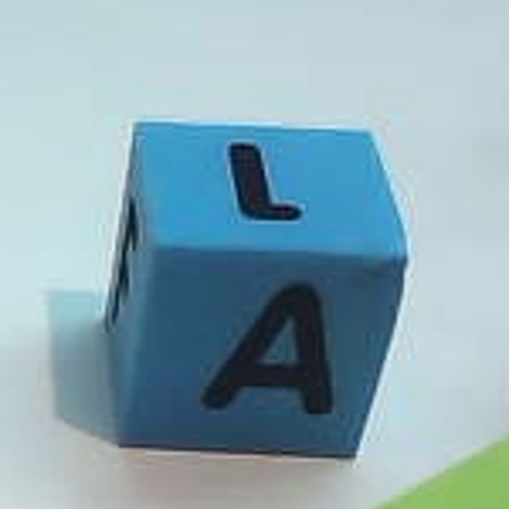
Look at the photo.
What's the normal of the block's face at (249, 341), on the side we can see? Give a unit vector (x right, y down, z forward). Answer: (0.14, 0.52, -0.84)
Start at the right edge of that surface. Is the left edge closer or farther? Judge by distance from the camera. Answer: closer
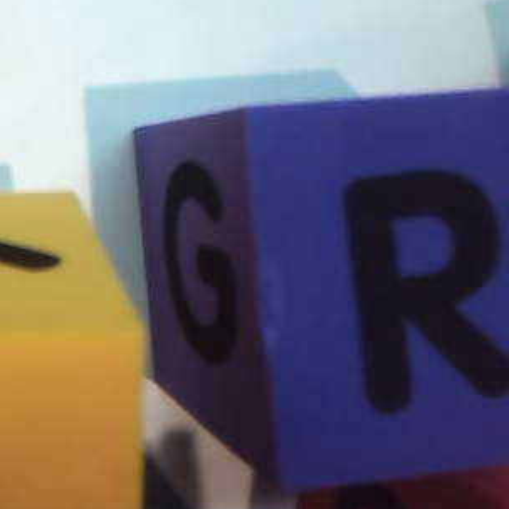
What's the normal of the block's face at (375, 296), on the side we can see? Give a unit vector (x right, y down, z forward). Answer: (0.40, 0.09, -0.91)
